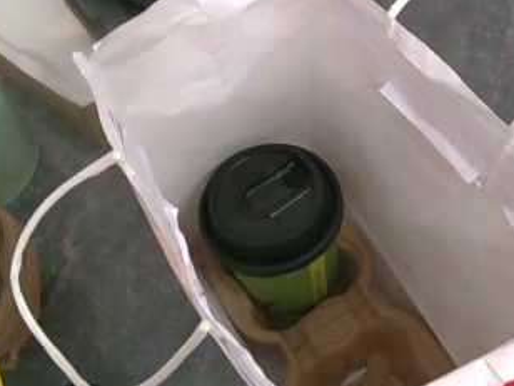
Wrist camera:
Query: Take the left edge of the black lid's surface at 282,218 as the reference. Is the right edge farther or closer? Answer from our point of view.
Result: Closer.
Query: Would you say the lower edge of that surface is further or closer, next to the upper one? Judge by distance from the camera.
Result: Closer.
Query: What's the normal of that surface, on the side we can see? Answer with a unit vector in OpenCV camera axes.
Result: x=-0.18, y=-0.49, z=-0.85
